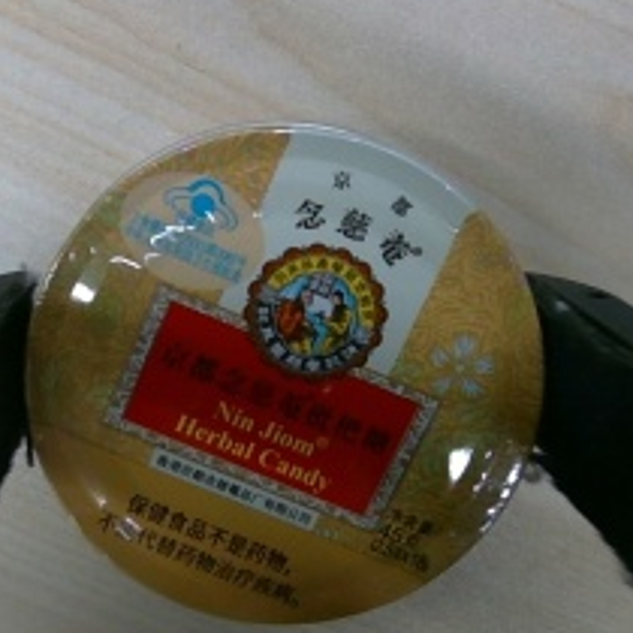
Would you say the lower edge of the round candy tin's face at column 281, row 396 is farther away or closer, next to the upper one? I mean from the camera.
Farther away

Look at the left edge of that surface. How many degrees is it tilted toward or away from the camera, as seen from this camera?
Toward by 5 deg

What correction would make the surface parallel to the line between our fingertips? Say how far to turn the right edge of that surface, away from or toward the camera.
Turn it away from the camera by 1 deg

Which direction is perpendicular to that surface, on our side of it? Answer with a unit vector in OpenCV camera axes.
[0.14, 0.21, -0.97]

